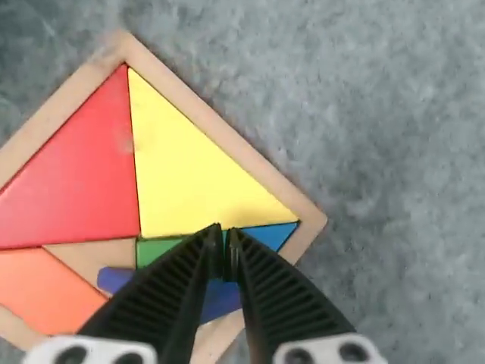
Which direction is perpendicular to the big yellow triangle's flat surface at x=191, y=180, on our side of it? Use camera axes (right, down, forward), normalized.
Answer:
(0.23, 0.04, -0.97)
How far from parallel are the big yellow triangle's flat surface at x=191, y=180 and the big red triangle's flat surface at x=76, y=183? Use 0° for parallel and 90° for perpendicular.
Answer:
2 degrees.
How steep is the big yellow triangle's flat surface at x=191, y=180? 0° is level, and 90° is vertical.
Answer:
1 degree.
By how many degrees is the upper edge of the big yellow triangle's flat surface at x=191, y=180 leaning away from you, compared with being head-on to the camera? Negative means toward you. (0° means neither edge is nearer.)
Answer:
-2
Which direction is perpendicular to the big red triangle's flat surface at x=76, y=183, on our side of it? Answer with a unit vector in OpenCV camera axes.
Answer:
(0.19, 0.03, -0.98)
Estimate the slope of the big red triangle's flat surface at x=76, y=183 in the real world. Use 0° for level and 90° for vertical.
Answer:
2 degrees.
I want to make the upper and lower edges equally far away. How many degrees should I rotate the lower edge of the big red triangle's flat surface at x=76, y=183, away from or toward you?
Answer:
Turn it 2 degrees toward me.
